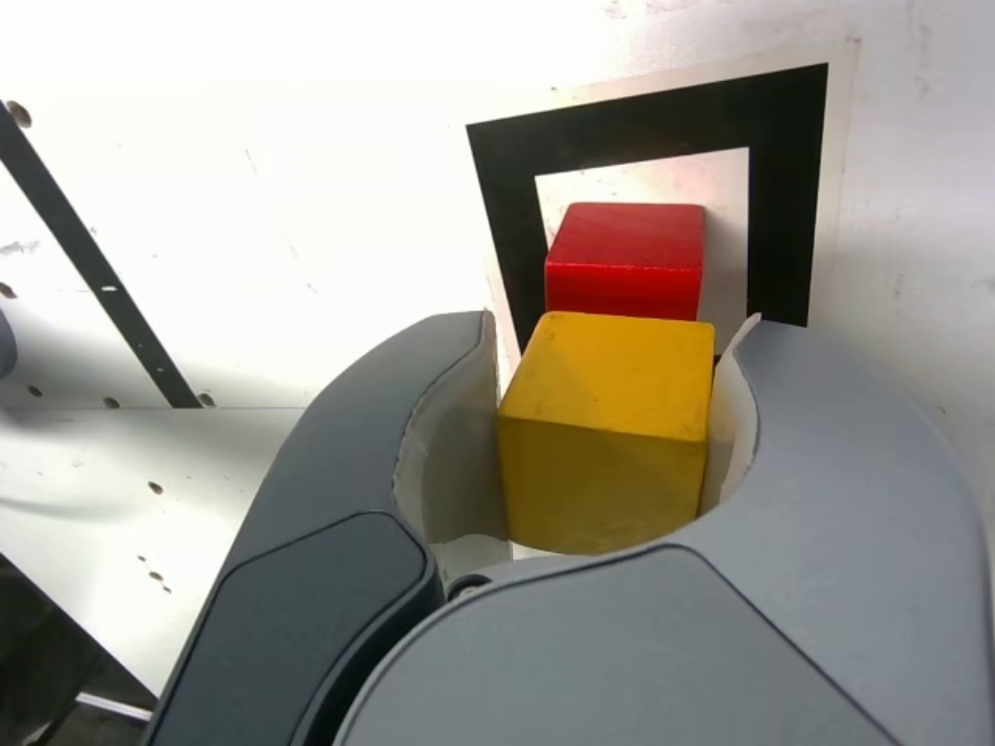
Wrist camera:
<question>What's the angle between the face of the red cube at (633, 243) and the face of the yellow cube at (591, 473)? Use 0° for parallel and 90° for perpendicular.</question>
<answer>82°.</answer>
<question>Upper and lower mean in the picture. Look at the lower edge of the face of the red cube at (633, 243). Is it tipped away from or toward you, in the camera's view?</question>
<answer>Toward.</answer>
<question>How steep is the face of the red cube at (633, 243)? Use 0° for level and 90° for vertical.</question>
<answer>89°.</answer>
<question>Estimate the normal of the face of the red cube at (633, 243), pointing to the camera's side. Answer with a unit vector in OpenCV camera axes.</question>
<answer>[-0.10, -0.78, -0.62]</answer>
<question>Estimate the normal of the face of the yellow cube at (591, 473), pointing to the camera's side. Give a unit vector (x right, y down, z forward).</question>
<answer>[-0.32, 0.50, -0.81]</answer>
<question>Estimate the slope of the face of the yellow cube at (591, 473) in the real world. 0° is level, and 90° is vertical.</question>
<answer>8°.</answer>
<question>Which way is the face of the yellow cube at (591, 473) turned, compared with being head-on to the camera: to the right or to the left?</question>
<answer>Left.</answer>
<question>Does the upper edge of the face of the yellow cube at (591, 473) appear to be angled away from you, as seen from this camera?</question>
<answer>No.</answer>
